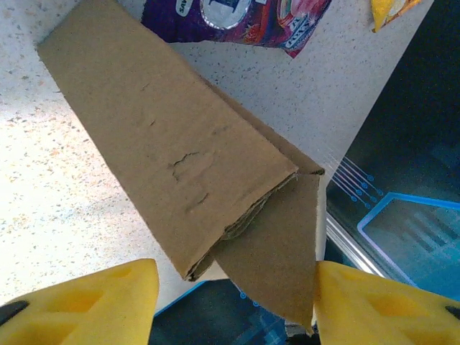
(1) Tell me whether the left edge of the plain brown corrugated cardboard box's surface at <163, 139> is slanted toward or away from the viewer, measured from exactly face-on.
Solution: Away
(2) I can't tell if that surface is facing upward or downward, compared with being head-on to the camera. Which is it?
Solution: Up
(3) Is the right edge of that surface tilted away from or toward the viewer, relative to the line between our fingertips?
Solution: Toward
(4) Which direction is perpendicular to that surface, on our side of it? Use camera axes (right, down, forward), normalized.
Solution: [-0.33, -0.28, -0.90]
